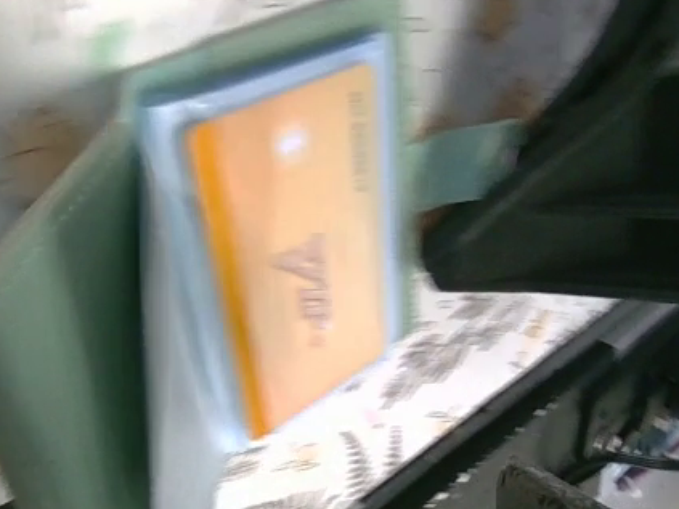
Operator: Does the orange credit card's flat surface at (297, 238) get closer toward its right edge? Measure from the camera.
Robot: No.
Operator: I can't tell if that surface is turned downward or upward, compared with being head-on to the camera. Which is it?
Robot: Down.
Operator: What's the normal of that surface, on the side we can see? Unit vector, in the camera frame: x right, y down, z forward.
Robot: x=0.76, y=0.20, z=-0.62
